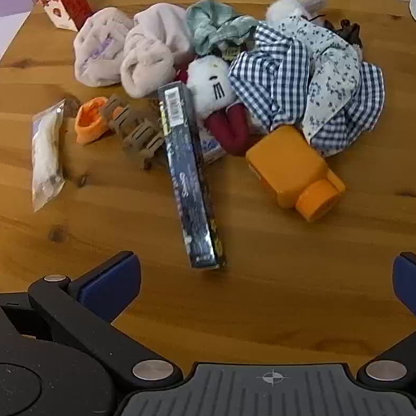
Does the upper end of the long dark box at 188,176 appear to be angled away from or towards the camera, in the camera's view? Away.
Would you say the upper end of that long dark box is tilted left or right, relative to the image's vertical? Left.
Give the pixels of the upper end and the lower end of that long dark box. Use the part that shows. 172,82 and 207,271
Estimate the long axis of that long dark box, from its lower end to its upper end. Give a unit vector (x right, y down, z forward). [-0.20, -0.98, 0.10]
